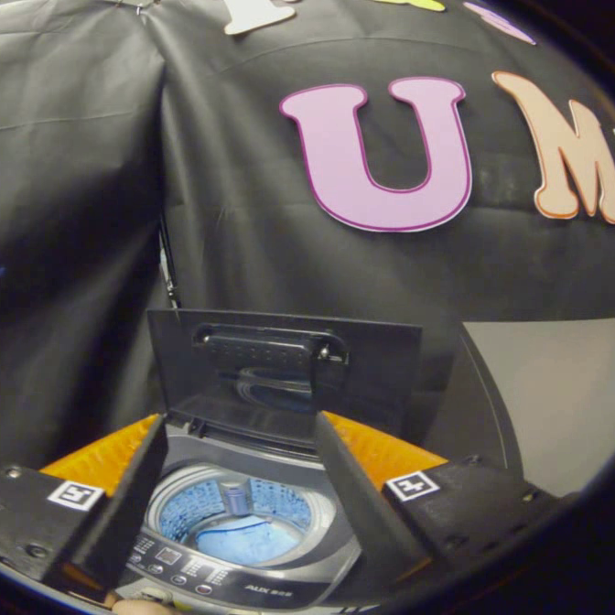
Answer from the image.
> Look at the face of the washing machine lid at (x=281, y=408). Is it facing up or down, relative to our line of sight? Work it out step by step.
Normal (right, down, forward): x=-0.22, y=0.28, z=-0.94
Result: down
